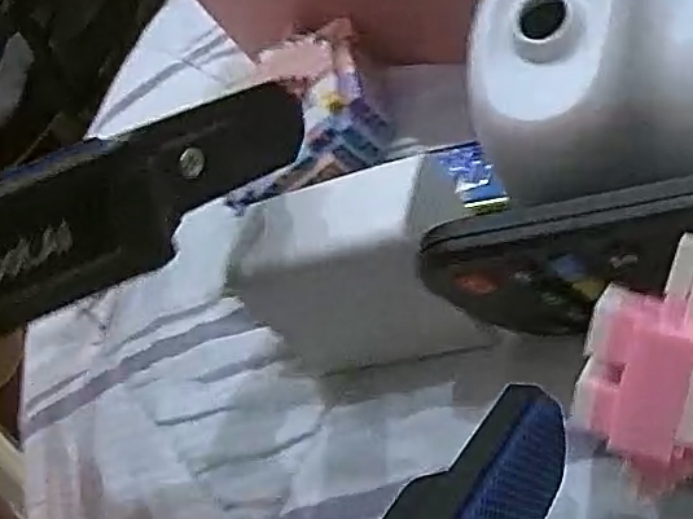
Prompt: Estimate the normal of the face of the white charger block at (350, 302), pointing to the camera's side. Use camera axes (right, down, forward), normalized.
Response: x=-0.29, y=0.73, z=-0.61

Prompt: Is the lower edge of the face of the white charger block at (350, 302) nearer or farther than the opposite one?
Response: farther

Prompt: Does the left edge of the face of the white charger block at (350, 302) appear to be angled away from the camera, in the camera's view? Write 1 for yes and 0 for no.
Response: 1

